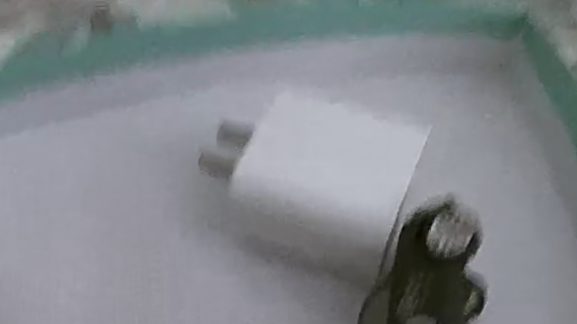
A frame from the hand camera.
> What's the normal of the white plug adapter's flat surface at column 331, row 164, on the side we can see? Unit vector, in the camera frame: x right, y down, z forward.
x=-0.03, y=-0.61, z=-0.79
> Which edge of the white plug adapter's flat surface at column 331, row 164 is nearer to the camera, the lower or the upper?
the lower edge
